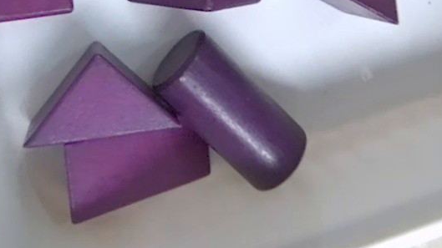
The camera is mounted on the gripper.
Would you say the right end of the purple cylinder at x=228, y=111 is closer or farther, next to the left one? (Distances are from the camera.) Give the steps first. Ends: right x=292, y=173; left x=168, y=54
Axis, left to right (right, down, forward): (0.71, 0.62, 0.34)
Result: farther
